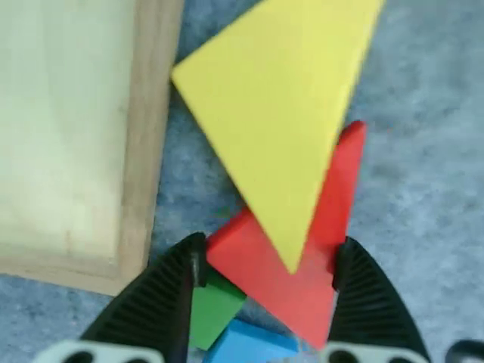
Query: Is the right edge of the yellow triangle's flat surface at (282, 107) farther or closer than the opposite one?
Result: closer
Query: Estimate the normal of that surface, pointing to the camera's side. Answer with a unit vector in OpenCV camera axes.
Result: x=-0.26, y=0.24, z=-0.94
